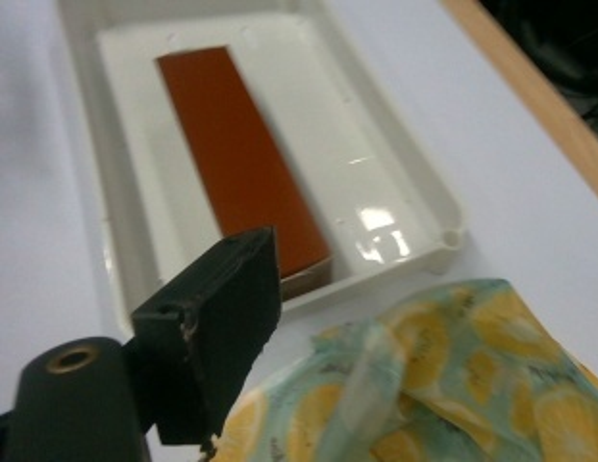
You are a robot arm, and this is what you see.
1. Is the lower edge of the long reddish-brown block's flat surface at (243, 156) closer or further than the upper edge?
closer
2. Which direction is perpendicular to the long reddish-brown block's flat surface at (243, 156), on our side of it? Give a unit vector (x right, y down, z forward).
[-0.06, -0.52, -0.85]
